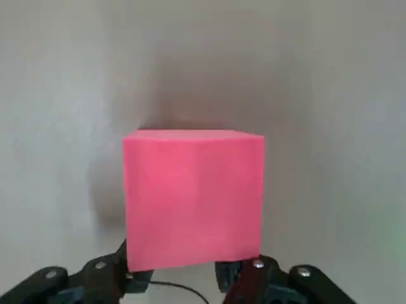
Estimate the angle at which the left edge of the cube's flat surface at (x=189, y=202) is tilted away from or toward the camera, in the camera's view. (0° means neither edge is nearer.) Toward by 4 degrees
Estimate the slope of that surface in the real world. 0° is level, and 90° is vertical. 5 degrees
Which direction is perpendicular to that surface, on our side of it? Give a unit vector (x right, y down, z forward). (0.12, 0.07, -0.99)
